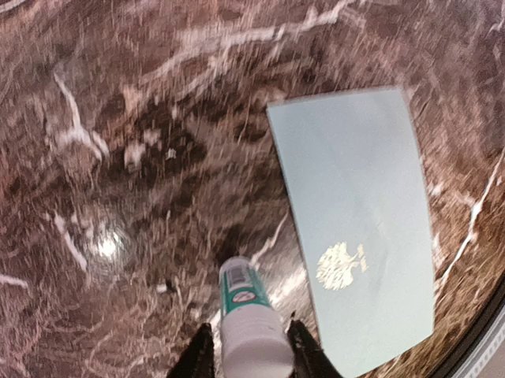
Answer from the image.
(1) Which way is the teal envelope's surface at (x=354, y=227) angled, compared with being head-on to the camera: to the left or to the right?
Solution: right
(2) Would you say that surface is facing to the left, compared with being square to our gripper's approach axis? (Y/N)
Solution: N
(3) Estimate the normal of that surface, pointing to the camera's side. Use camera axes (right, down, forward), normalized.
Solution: (0.17, 0.01, -0.99)
